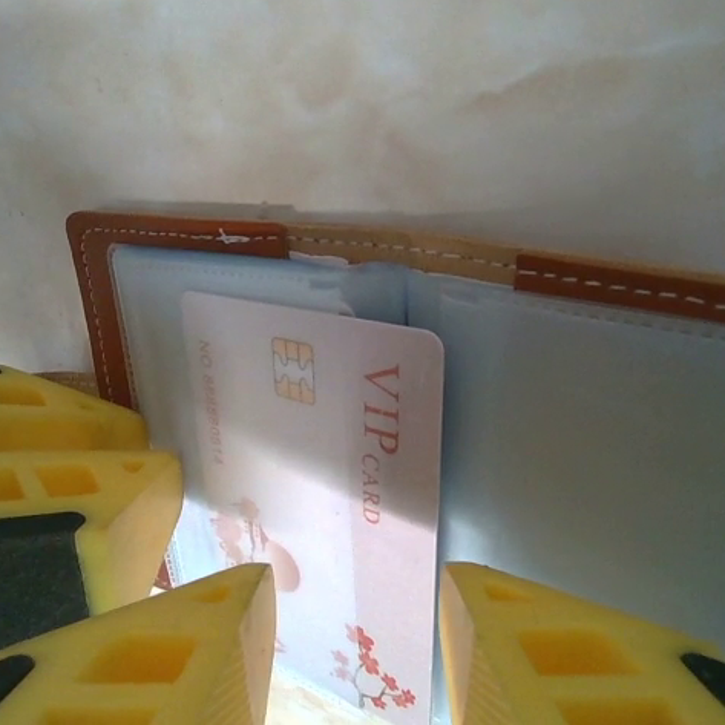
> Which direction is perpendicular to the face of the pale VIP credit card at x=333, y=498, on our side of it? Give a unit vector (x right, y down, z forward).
x=-0.53, y=0.31, z=-0.79
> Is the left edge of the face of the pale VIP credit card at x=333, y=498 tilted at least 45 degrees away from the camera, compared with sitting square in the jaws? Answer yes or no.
no
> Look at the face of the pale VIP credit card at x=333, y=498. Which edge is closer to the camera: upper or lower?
upper
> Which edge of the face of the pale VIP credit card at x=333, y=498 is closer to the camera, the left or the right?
right
